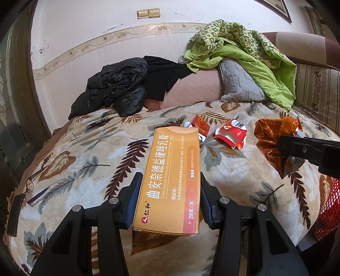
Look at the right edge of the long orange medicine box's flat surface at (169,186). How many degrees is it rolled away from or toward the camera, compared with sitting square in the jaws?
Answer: 0 degrees
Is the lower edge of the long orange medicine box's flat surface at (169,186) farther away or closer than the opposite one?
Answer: Closer
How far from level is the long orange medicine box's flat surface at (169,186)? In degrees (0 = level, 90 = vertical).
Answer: 18 degrees
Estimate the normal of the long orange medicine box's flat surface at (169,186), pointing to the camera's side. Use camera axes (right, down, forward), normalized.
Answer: x=0.02, y=-0.70, z=-0.71
